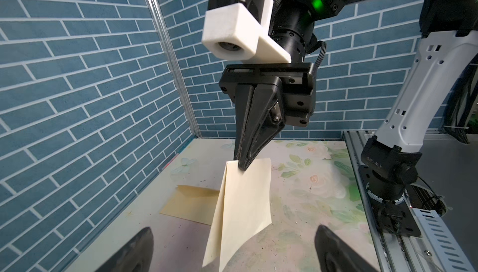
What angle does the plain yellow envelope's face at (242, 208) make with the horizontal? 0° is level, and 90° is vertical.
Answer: 89 degrees
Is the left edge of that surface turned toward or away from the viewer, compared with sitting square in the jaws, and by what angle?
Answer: Toward by 52 degrees
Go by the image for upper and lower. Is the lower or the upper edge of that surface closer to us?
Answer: Upper
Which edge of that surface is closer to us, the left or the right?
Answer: Left
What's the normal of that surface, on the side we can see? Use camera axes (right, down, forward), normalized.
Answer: (0.81, 0.11, -0.57)
